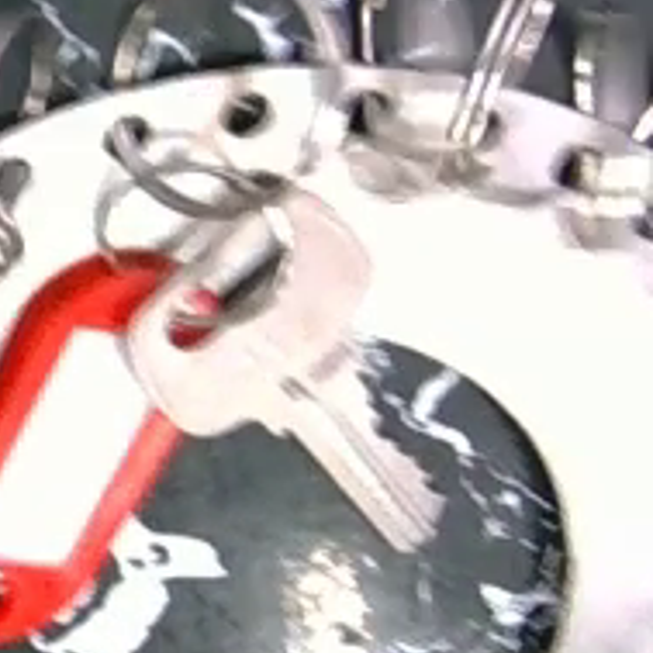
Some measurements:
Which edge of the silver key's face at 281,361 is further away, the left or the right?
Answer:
The right edge
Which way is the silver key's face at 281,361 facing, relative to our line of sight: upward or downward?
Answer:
Downward
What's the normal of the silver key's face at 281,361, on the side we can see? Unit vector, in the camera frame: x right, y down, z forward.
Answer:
[0.70, 0.28, -0.66]
